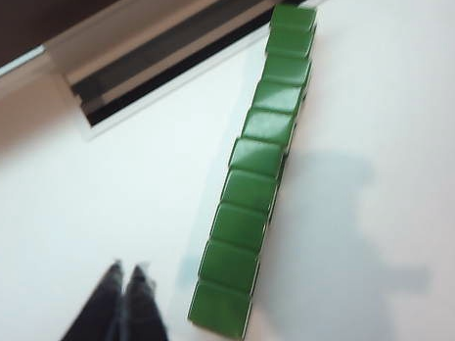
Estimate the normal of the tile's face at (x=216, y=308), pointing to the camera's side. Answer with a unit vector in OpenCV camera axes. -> x=-0.11, y=-0.36, z=-0.92
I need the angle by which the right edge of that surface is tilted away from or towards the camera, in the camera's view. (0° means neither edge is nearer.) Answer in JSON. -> {"direction": "towards", "degrees": 8}
